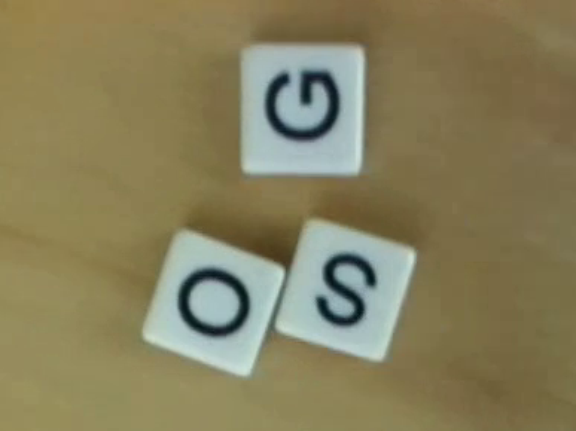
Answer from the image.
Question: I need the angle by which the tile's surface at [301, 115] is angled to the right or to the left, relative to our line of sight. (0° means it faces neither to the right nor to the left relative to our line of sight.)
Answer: 0 deg

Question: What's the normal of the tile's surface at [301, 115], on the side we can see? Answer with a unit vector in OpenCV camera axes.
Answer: x=-0.01, y=-0.02, z=-1.00

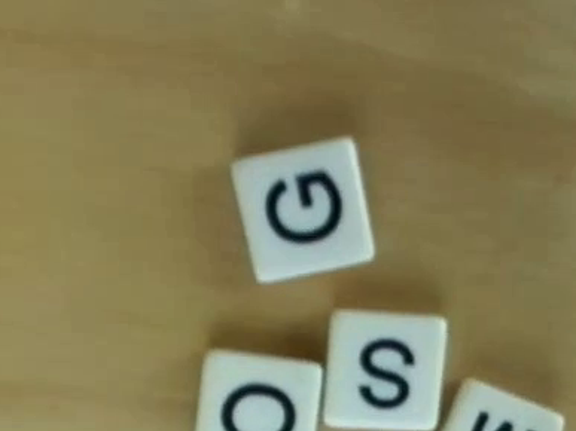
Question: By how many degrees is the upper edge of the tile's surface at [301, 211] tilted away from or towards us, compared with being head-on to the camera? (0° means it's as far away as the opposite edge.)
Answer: Towards by 7 deg

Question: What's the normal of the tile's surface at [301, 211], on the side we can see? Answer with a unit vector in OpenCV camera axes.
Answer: x=0.05, y=0.13, z=-0.99

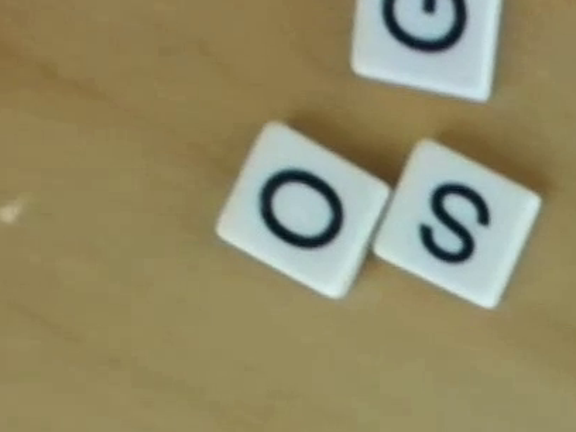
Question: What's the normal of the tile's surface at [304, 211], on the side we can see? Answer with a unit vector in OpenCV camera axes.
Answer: x=-0.37, y=-0.06, z=-0.93

